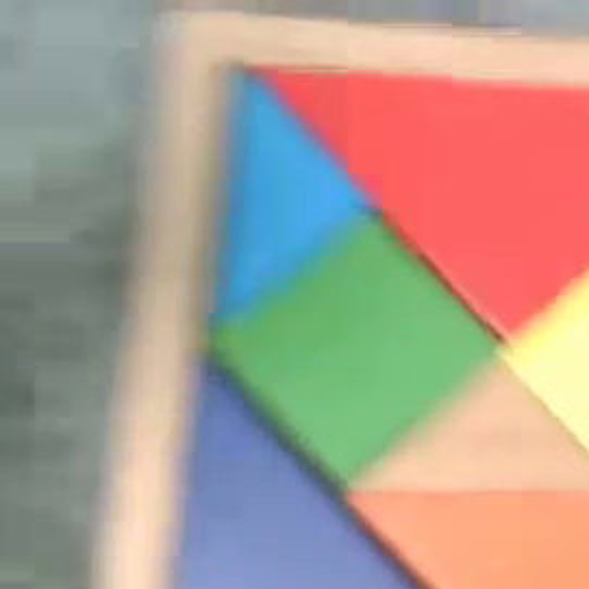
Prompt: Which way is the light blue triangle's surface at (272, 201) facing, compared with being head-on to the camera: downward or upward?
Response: Up.

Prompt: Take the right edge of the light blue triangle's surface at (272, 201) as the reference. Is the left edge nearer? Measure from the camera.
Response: No.

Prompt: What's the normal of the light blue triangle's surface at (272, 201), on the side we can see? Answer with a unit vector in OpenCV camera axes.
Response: [-0.30, -0.31, -0.90]

